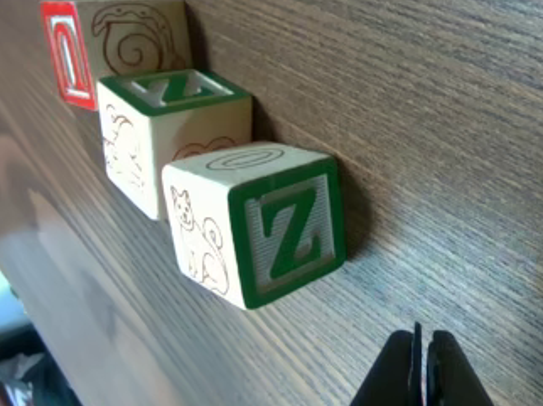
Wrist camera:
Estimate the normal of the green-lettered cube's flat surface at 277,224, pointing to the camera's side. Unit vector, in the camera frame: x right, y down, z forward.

[0.52, 0.23, -0.82]

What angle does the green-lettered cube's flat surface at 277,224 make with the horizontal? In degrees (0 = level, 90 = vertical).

87 degrees.

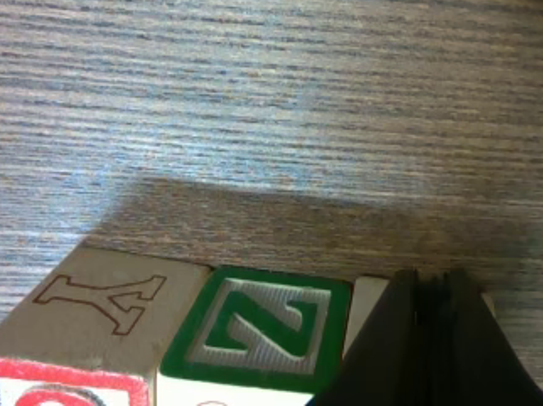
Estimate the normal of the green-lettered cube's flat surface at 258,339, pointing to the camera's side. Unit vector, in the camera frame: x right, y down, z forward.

[0.02, -0.83, -0.56]

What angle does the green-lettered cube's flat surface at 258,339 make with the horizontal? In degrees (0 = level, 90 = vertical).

87 degrees.

